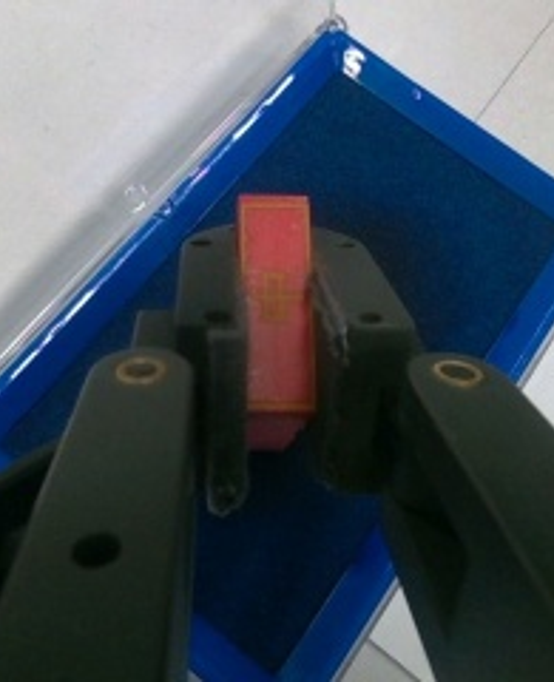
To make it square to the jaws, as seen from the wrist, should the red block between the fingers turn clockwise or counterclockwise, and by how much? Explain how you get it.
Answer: Ends: upper (275, 195); lower (290, 450)
Axis, lower to upper (right, down, forward): [-0.05, -0.97, 0.26]
Fingers: [-0.08, -0.30, 0.95]
Result: turn it 2 degrees clockwise
